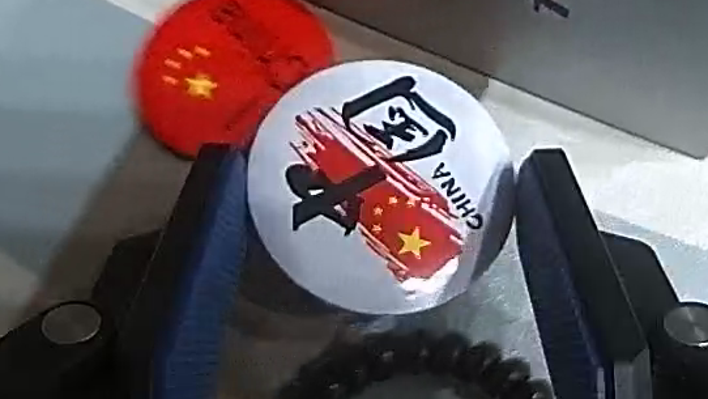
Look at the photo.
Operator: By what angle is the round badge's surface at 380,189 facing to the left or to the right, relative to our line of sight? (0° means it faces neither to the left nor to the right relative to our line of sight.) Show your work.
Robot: Normal (right, down, forward): x=0.06, y=-0.29, z=-0.95
Result: Right by 5°.
